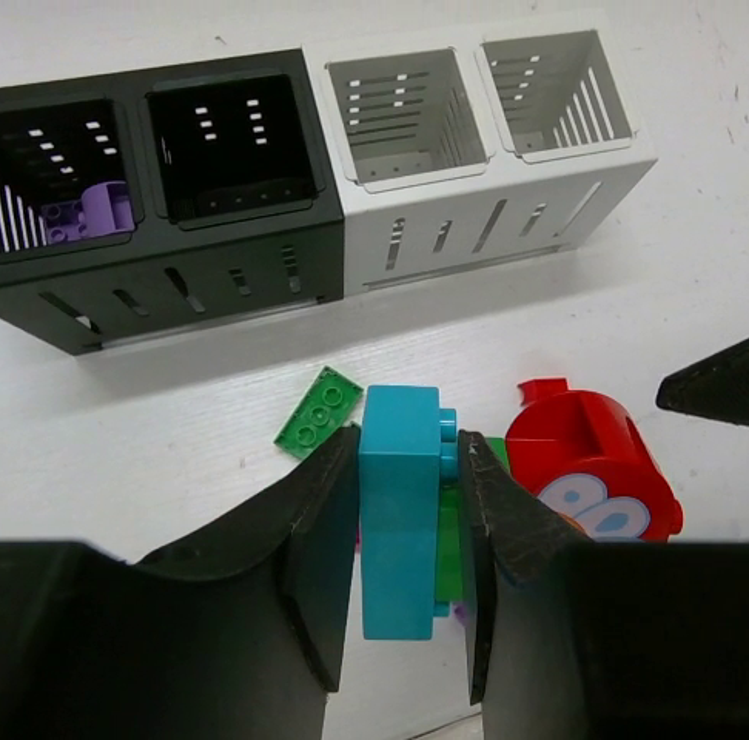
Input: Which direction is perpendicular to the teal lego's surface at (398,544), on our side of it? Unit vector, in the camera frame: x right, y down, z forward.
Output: (-0.08, 0.44, -0.89)
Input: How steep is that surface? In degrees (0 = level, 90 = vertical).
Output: 39 degrees
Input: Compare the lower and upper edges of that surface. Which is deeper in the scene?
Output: the lower edge
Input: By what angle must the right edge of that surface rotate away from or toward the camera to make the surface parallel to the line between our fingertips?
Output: turn it toward the camera by 1 degree
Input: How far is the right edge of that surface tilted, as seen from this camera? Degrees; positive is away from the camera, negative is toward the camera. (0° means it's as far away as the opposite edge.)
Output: -3
